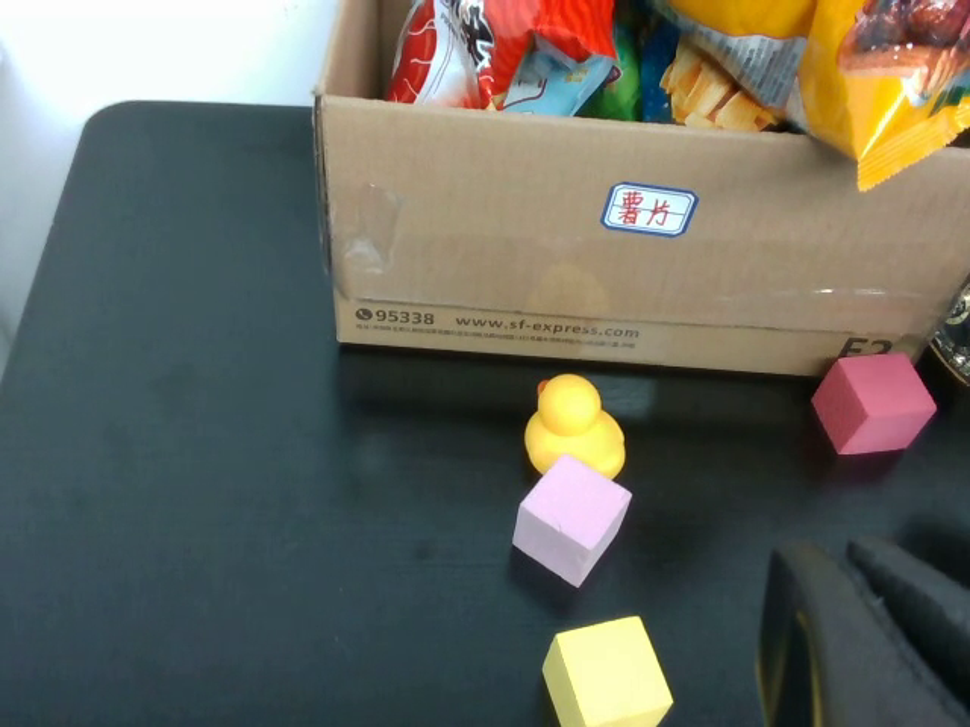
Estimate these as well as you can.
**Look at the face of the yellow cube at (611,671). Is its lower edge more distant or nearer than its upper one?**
Nearer.

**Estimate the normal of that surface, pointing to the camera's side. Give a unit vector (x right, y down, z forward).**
[0.07, -0.62, -0.78]

